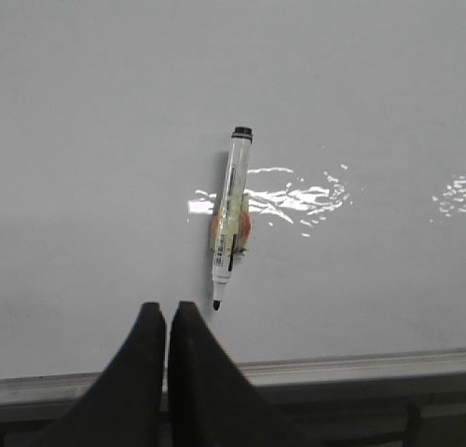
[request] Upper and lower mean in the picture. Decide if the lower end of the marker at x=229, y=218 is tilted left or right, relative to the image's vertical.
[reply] Left.
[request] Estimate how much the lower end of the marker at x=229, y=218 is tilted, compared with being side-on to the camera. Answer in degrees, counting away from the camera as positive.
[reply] 3
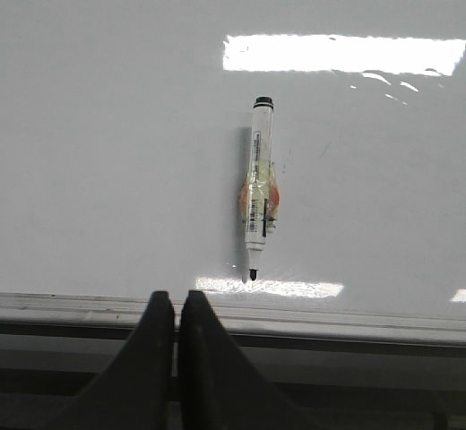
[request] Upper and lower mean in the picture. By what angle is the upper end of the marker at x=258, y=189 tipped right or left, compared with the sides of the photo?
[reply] 3° right.
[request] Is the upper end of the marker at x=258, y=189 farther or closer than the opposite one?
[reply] Farther.
